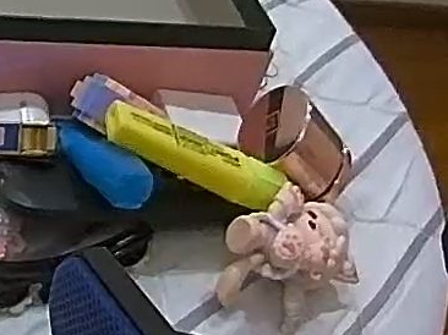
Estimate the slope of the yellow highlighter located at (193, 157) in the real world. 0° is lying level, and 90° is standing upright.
16 degrees.

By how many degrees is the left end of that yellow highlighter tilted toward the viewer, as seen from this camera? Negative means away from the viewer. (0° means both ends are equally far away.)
28

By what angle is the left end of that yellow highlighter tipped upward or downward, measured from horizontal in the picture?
Up by 26 degrees.

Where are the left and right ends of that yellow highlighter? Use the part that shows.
(105, 116) and (279, 199)

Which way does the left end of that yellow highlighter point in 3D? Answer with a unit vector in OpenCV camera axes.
(-0.79, -0.37, -0.50)

